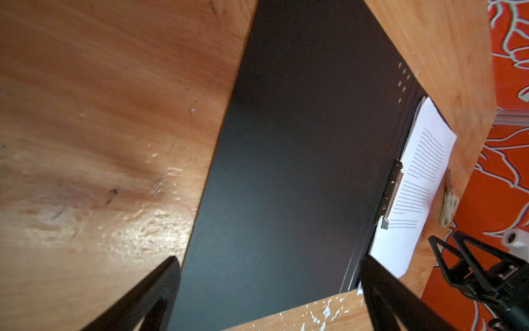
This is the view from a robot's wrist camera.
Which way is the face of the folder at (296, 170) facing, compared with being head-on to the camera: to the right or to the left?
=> to the right
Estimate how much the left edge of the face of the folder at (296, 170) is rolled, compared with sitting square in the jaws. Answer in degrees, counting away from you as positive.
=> -31
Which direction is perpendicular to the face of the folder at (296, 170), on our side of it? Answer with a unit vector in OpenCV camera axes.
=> [0.51, 0.26, -0.82]
